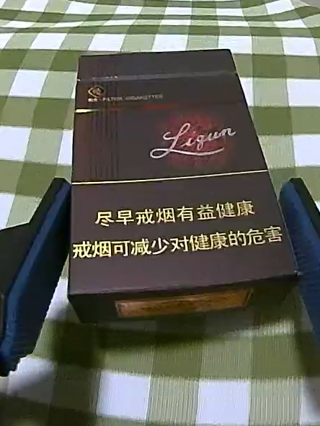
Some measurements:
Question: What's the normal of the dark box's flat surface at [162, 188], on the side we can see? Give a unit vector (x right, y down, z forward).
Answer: [-0.01, -0.51, -0.86]

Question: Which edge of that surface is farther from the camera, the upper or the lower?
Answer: Upper.

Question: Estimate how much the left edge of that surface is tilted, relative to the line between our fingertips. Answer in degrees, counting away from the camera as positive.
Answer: -1

